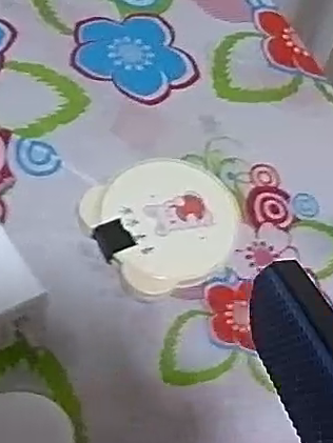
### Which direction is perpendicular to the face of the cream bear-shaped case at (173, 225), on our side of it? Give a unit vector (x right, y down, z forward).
[0.16, -0.54, -0.82]

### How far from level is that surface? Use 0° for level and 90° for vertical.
1 deg

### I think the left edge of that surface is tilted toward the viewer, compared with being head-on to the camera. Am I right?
Yes

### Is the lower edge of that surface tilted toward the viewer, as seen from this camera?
Yes

